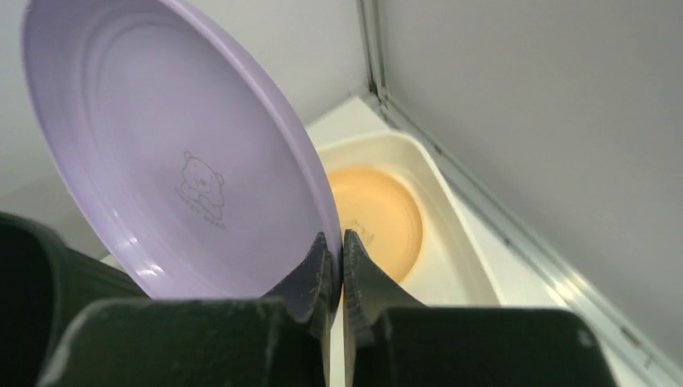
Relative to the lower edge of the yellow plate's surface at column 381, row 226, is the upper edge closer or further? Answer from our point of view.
further
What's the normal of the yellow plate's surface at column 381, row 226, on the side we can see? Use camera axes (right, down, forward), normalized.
[-0.19, -0.46, -0.87]
